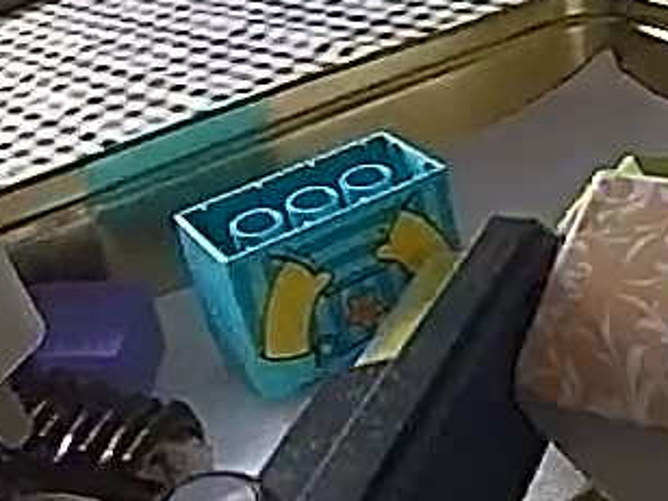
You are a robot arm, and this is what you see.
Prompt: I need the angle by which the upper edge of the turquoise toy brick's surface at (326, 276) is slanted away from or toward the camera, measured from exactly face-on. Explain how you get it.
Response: Normal (right, down, forward): x=0.44, y=0.21, z=-0.87
Result: Toward by 14°.

